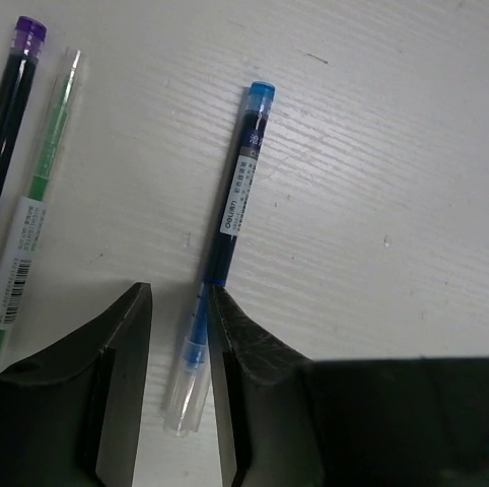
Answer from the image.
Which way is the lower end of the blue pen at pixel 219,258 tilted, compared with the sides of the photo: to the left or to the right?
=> Left.
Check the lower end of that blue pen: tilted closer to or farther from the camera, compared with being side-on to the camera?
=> Farther.
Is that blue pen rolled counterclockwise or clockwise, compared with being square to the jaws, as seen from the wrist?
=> CW.
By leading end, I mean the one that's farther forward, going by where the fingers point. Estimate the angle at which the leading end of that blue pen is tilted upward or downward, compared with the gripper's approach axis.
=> Up by 46 degrees.
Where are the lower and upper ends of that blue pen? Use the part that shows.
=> 173,434 and 264,83
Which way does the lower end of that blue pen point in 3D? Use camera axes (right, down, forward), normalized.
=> (-0.25, 0.96, 0.08)
